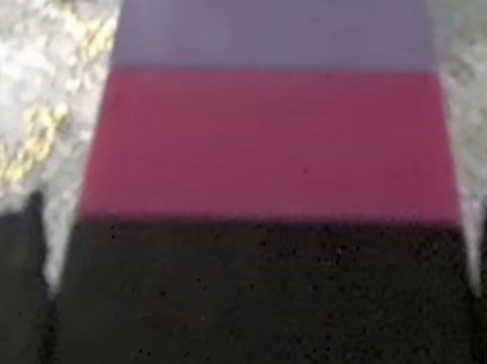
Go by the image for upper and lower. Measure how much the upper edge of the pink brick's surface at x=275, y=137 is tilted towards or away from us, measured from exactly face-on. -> 52° away from us.
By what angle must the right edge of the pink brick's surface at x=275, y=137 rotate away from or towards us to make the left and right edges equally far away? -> Turn it 3° towards us.
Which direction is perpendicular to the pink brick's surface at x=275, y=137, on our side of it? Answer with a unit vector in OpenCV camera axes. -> x=0.02, y=-0.77, z=-0.63
